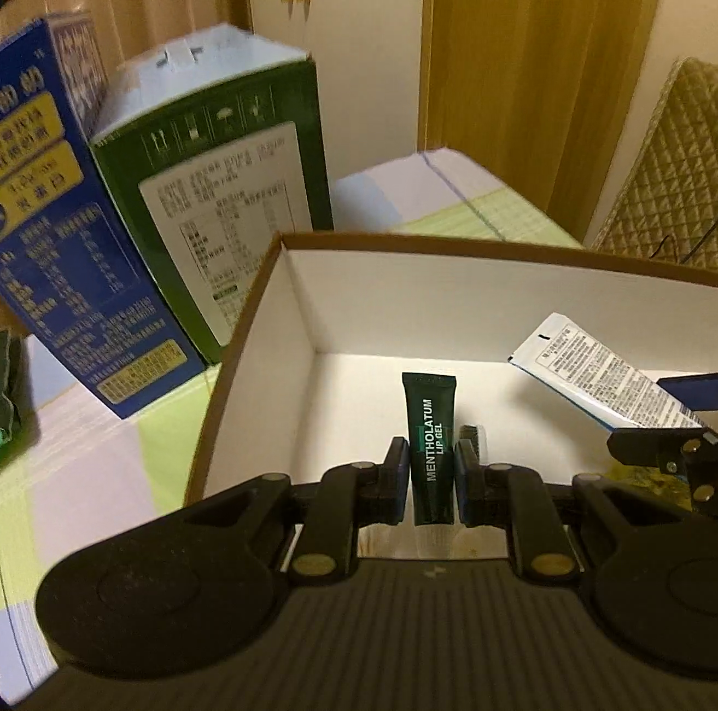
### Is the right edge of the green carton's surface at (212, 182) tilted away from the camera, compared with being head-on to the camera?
Yes.

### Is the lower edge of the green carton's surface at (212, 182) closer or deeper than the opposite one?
Deeper.

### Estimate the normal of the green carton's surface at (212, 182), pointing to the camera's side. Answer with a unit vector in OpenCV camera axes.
[0.47, 0.71, -0.52]

